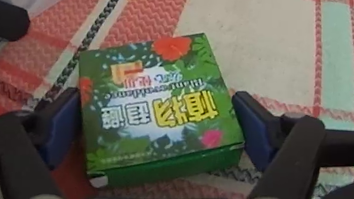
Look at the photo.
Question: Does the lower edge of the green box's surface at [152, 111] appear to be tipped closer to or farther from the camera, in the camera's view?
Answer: closer to the camera

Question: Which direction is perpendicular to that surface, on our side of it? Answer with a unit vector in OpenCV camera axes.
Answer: (0.02, -0.56, -0.83)

